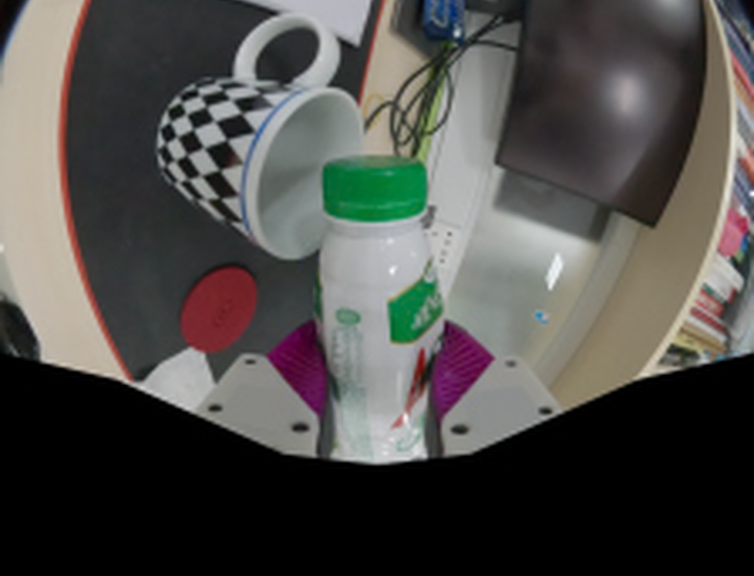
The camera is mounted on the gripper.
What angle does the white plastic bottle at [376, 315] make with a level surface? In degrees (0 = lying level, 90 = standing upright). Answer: 17°
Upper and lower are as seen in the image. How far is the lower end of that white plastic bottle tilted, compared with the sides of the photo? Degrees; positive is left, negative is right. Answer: -2
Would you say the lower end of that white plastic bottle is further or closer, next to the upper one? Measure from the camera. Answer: further
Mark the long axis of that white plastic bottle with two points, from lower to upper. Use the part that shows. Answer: [382, 462] and [372, 159]
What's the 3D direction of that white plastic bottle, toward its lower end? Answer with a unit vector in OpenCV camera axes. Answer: x=0.03, y=0.91, z=0.41
